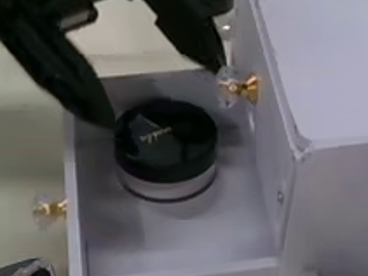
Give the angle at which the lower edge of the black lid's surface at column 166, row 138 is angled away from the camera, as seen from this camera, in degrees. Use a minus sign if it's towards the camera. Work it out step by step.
Normal (right, down, forward): x=-0.01, y=-0.71, z=-0.70
Result: -45

